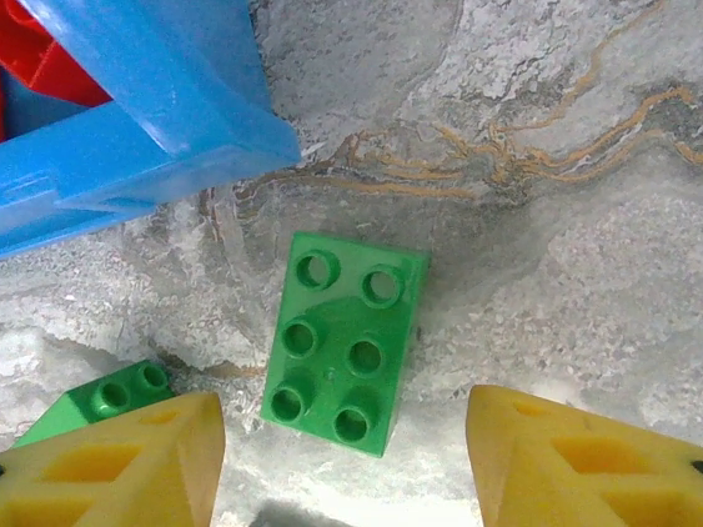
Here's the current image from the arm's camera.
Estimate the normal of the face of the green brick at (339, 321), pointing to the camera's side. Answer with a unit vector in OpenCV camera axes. [-0.24, 0.10, -0.97]
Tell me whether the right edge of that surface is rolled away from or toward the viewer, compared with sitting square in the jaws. Toward
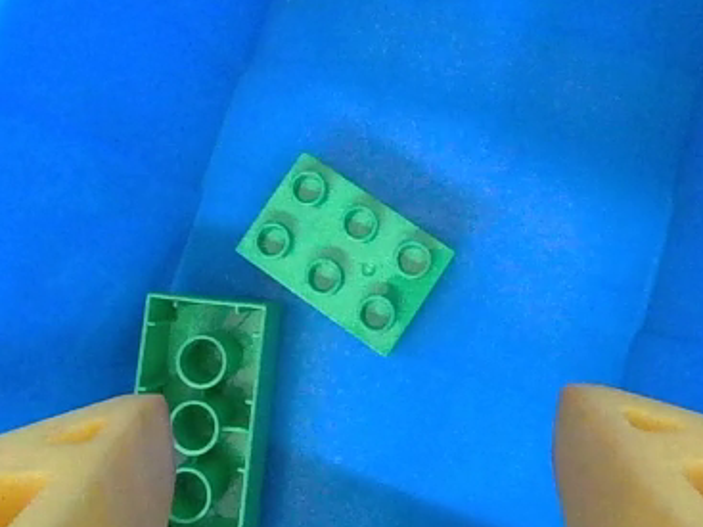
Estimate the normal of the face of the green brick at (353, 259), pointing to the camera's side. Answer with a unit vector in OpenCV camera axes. [-0.08, -0.01, -1.00]
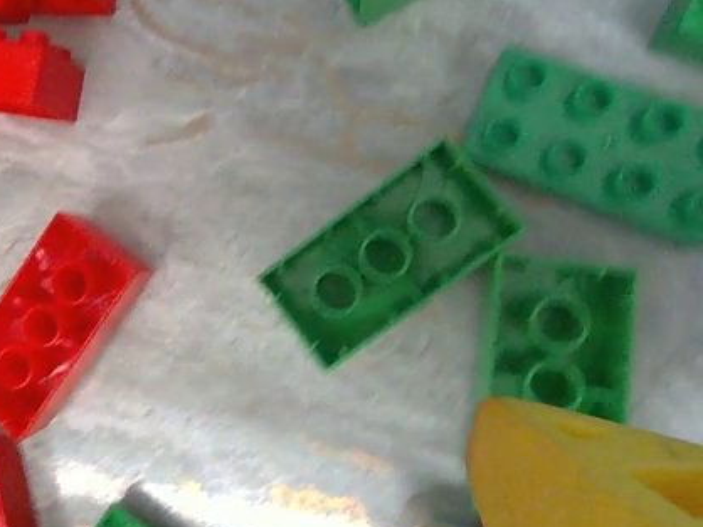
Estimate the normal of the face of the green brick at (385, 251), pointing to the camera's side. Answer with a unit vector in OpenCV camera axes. [-0.04, 0.01, -1.00]
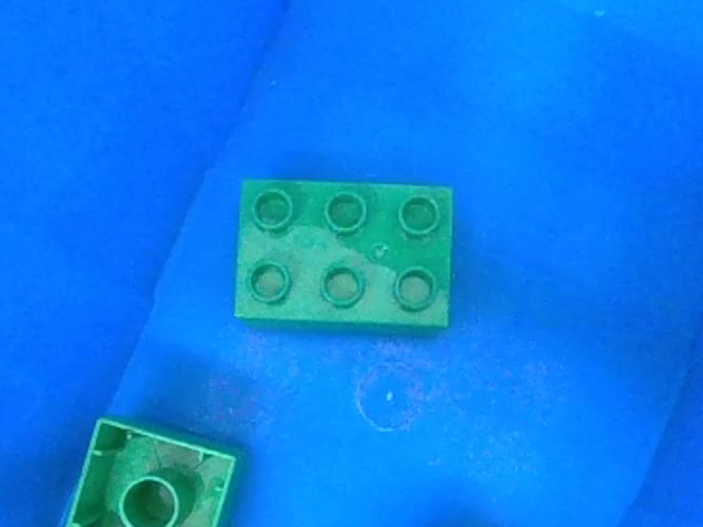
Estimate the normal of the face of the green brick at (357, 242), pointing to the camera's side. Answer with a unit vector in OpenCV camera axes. [-0.03, -0.17, -0.98]
